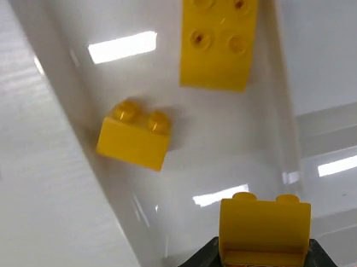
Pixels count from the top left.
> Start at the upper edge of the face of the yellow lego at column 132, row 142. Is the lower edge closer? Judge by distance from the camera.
No
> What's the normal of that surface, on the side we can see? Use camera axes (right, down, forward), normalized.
x=0.00, y=0.24, z=-0.97
